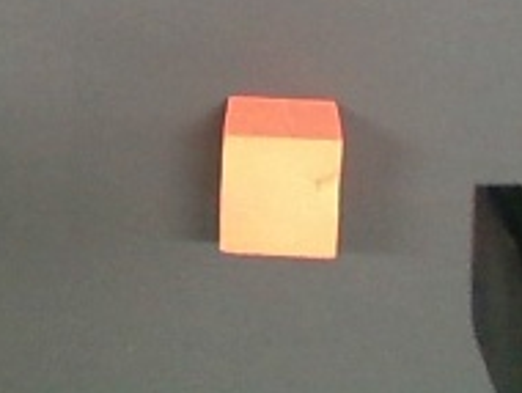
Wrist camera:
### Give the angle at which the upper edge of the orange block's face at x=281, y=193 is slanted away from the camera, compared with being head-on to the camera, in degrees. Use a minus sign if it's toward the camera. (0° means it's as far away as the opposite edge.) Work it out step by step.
Normal (right, down, forward): x=0.02, y=0.38, z=-0.92
Result: -22

